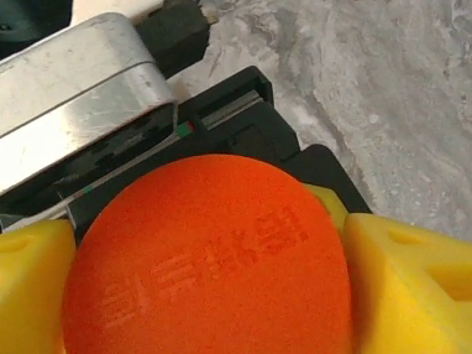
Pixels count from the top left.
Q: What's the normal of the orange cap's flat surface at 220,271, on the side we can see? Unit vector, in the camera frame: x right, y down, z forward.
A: (0.02, -0.49, -0.87)
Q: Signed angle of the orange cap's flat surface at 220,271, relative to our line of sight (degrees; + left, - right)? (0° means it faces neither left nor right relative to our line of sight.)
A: 0
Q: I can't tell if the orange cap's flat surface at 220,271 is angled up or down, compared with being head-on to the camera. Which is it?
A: Up.
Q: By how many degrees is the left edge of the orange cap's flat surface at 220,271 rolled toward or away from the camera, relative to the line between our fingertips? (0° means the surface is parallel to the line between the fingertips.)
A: Away from the camera by 1°.
